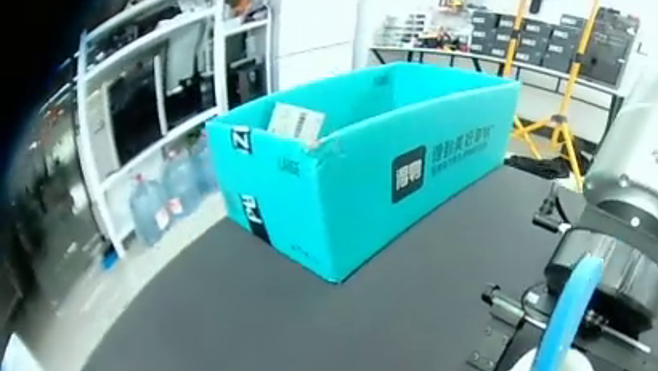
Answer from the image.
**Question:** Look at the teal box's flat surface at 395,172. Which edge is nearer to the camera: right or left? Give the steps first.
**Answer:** Normal (right, down, forward): (0.64, 0.25, -0.73)
Result: Left.

